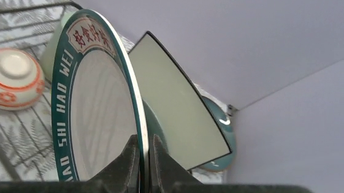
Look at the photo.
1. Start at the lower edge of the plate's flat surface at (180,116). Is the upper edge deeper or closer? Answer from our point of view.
closer
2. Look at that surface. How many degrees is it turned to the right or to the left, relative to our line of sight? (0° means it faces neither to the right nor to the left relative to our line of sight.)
27 degrees to the left
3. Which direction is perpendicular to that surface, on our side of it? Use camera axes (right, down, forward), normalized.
(-0.46, 0.24, -0.86)
